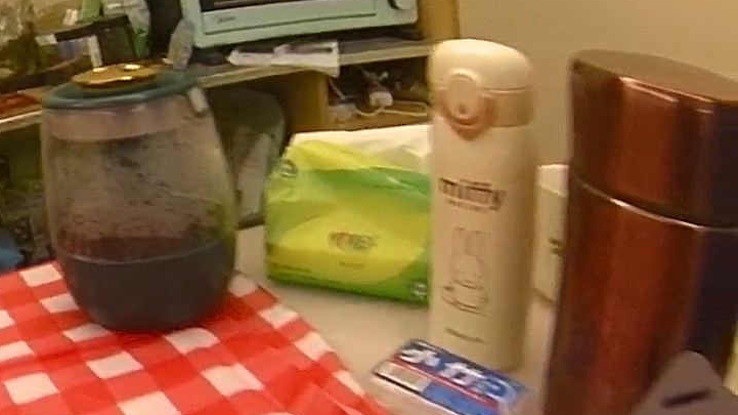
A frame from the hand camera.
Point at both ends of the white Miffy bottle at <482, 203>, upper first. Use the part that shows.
<477, 40> and <471, 365>

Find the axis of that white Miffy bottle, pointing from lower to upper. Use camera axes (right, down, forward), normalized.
x=0.00, y=-0.93, z=-0.35

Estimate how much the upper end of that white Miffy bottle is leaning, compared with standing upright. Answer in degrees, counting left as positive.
1

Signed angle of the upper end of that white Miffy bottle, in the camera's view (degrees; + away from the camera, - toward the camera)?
-21

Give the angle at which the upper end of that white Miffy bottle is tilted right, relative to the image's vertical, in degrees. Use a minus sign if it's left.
1

